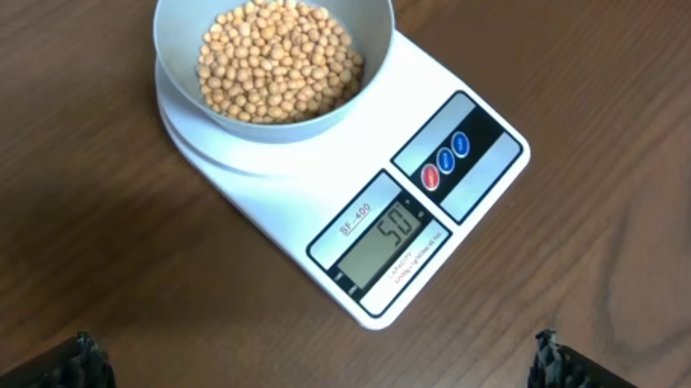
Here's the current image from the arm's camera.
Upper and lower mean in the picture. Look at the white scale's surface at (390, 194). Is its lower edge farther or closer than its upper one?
Closer
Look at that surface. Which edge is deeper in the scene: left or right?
Right
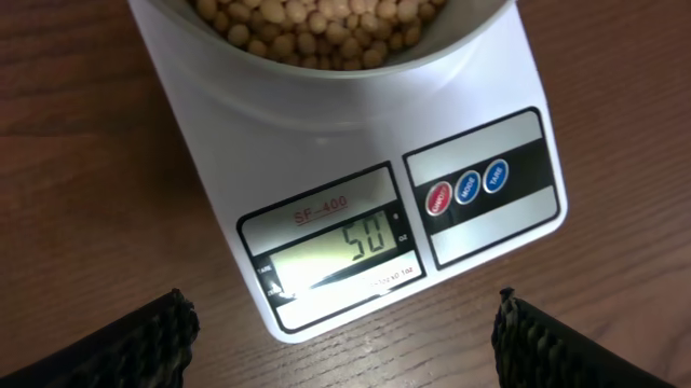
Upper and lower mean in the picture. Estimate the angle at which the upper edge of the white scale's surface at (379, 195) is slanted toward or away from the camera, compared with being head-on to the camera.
8 degrees toward
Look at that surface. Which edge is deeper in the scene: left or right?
Right
